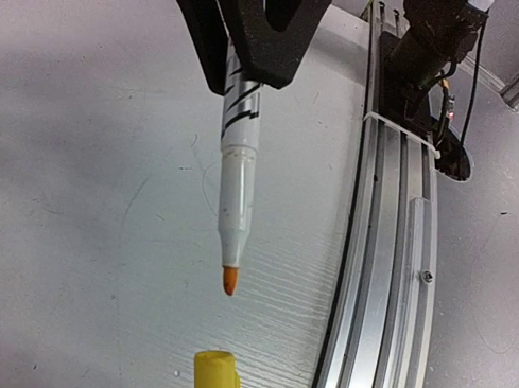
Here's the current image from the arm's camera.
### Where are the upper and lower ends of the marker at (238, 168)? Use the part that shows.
(243, 41) and (231, 295)

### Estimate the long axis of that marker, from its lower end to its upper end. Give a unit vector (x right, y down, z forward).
[0.04, -0.98, 0.18]

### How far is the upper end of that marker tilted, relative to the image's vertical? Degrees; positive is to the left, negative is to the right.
-3

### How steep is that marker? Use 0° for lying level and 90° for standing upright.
21 degrees.

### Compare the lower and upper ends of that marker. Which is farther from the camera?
Upper.

